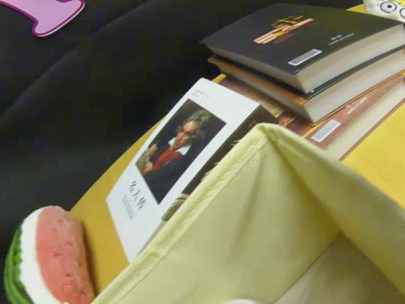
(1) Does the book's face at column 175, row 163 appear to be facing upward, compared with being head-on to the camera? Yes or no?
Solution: Yes.
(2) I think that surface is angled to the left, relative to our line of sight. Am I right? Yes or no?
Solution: Yes.
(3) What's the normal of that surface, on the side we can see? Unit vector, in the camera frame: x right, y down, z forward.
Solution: [-0.69, -0.43, -0.58]
